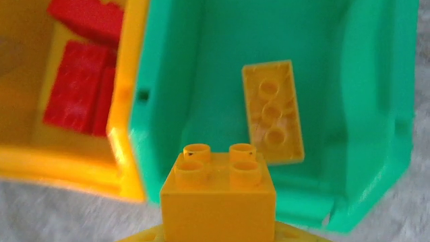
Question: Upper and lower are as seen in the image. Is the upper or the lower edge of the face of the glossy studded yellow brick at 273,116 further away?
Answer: the upper edge

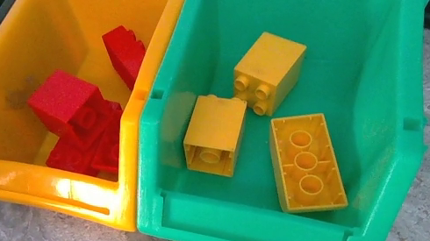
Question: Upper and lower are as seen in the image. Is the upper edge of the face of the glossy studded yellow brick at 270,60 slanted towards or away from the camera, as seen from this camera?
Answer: away from the camera

